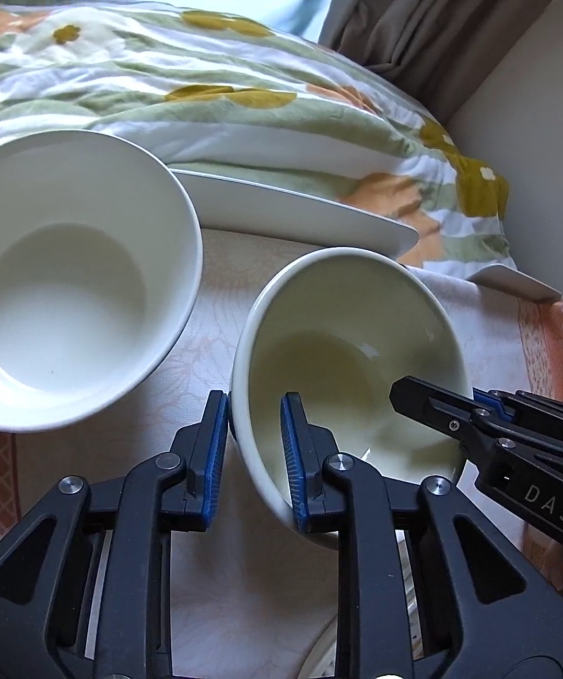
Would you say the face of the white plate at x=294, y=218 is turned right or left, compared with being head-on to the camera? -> Right
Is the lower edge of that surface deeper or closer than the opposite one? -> Deeper
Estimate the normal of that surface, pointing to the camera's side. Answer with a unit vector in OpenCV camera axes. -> (0.18, 0.86, -0.47)
